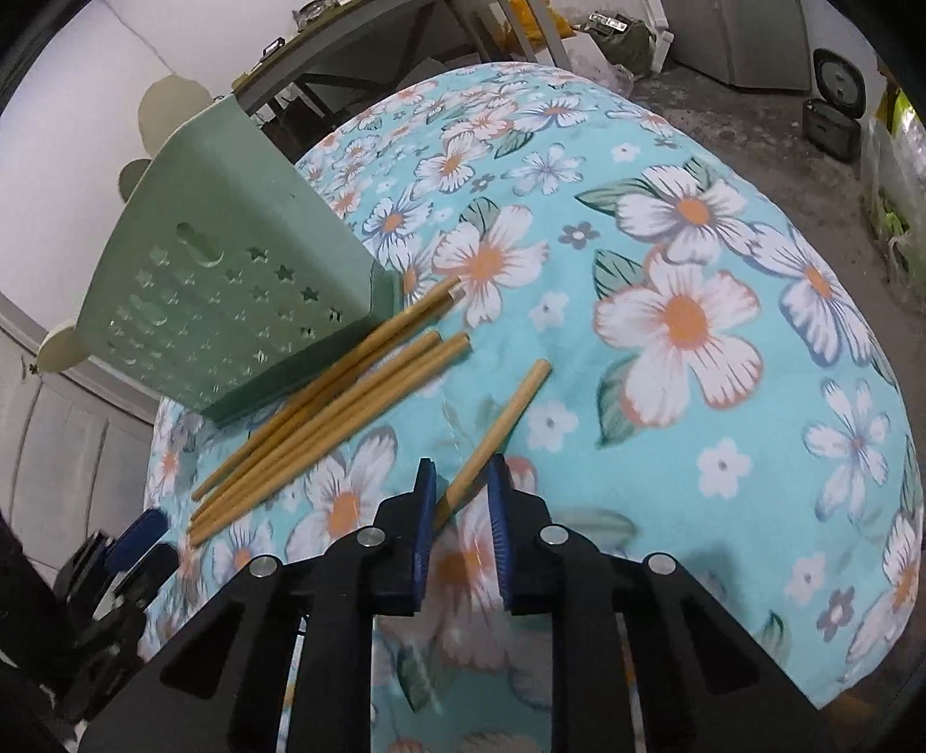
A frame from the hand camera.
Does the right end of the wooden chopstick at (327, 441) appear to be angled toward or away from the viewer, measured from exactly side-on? Toward the viewer.
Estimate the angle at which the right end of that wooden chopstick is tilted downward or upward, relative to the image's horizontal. 37° upward.
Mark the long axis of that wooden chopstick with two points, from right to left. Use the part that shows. (469, 338) and (191, 546)
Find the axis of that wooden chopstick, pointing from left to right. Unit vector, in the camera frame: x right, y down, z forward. x=0.82, y=-0.57, z=-0.12
